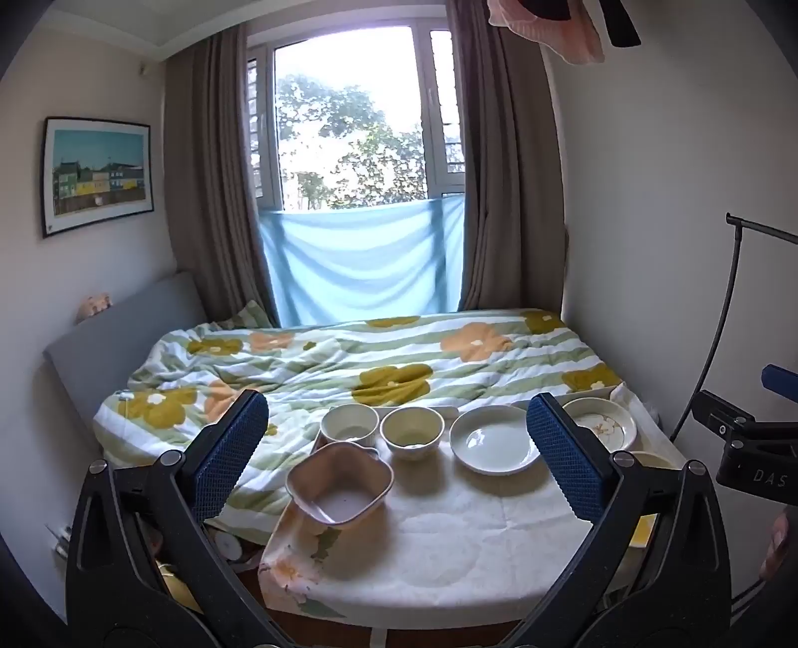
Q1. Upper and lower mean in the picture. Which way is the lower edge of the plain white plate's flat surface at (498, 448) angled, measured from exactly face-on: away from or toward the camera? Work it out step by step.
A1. Normal (right, down, forward): [-0.08, -0.90, -0.43]
Result: toward the camera

